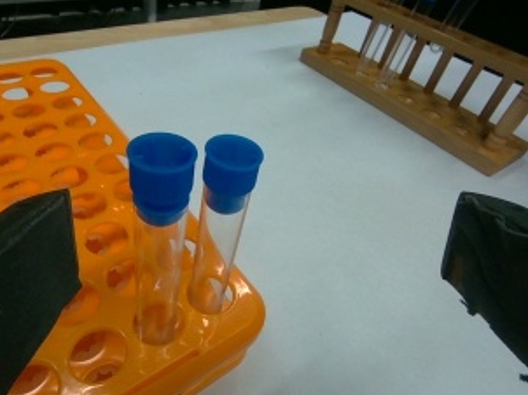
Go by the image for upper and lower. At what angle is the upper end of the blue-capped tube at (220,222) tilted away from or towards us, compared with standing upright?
Away from us by 2 deg.
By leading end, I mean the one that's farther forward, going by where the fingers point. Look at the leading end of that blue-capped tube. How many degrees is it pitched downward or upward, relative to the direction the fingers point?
Downward by 67 deg.
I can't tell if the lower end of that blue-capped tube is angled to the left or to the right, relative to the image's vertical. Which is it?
To the left.
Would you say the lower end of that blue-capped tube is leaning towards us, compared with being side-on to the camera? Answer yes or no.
No.
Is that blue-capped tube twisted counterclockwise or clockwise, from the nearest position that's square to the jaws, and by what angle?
Clockwise by 8 deg.
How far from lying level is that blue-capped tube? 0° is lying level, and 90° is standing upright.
88 deg.
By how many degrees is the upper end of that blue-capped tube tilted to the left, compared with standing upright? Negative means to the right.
0
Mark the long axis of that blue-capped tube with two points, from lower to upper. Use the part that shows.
(204,313) and (236,135)
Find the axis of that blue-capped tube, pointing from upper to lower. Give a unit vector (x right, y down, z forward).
[-0.20, 0.74, 0.64]
